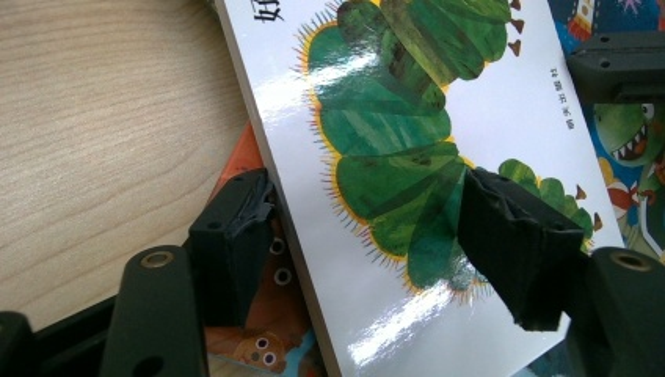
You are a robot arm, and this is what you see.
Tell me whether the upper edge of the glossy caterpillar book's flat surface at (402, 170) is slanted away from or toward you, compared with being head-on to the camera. away from me
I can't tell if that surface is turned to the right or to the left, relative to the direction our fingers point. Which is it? to the right
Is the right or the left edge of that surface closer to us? the left edge
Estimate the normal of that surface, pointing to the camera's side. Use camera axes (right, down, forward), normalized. (0.34, -0.10, -0.94)
